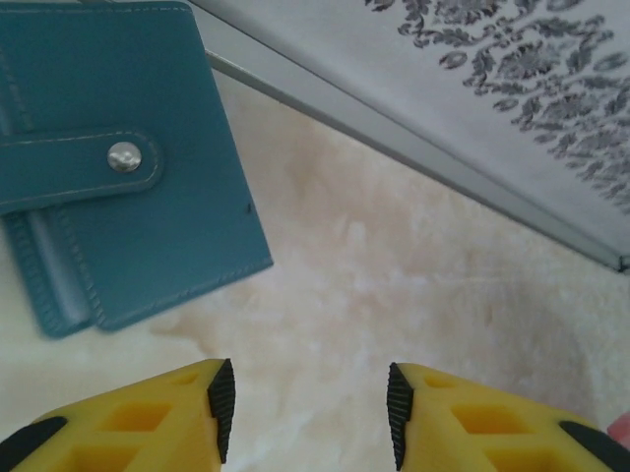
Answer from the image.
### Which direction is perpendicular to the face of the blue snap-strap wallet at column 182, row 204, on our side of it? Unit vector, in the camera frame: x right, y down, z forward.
(0.56, -0.08, -0.82)

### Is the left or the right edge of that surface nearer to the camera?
the left edge

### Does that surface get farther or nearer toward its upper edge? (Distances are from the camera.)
farther

